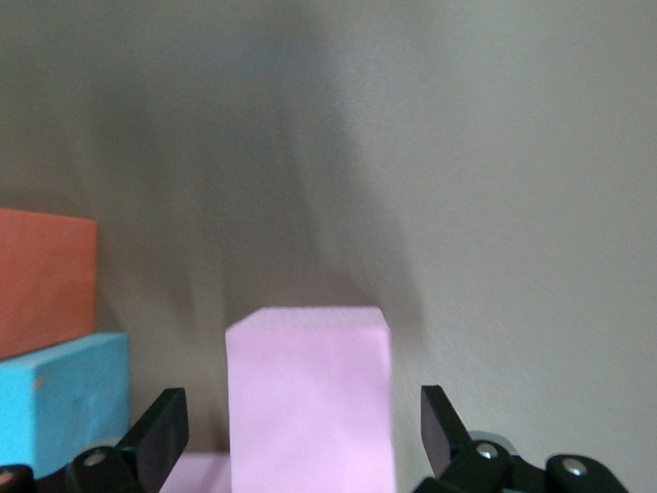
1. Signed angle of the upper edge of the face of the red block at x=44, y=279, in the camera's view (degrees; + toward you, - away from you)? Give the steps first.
Normal (right, down, forward): [1.00, -0.06, -0.04]
Result: -3
